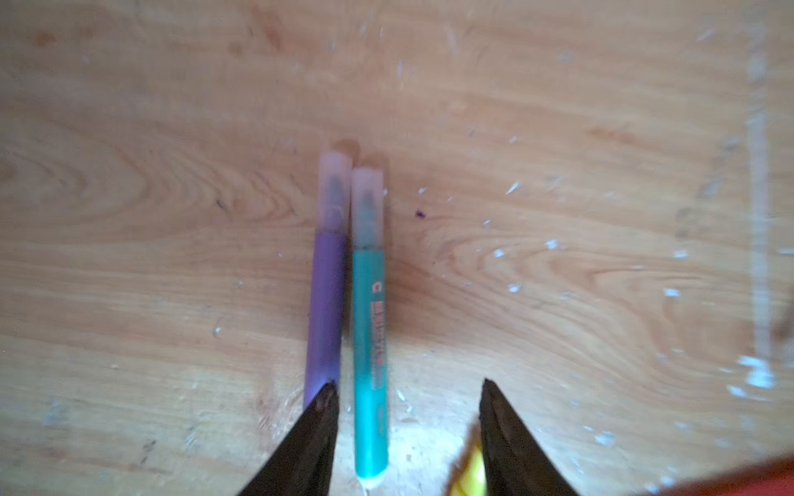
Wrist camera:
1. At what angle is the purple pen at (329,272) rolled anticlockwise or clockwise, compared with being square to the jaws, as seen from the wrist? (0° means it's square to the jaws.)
2 deg clockwise
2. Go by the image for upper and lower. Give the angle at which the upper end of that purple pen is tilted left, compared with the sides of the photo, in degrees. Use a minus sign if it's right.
-3
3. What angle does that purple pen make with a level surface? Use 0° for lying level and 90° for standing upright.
4 deg
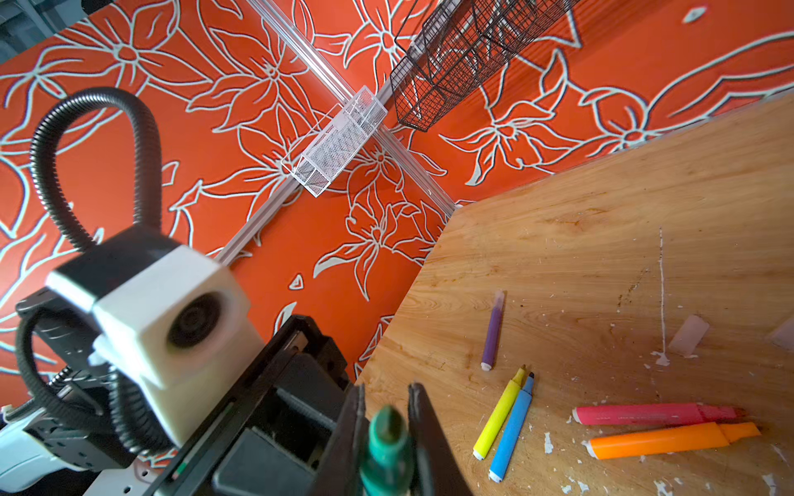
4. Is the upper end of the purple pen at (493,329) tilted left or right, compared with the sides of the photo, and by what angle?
11 deg right
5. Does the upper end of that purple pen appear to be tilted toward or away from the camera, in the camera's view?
away
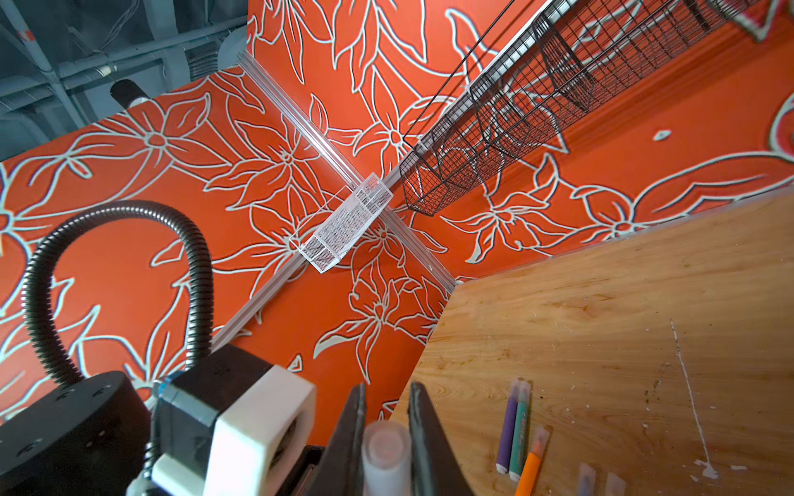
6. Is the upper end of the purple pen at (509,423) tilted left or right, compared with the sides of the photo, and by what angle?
9 deg right
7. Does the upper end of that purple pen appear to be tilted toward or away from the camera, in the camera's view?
away
